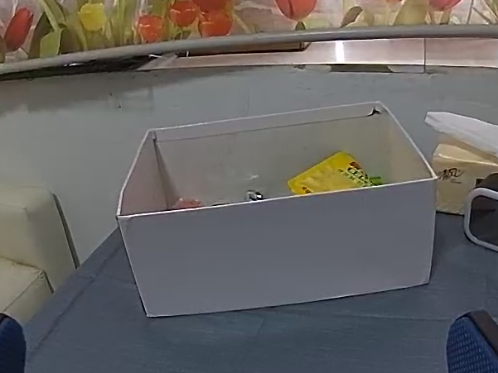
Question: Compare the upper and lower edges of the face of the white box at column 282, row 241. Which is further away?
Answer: Lower

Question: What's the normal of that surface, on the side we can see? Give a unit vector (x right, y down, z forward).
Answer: x=0.03, y=0.48, z=-0.88

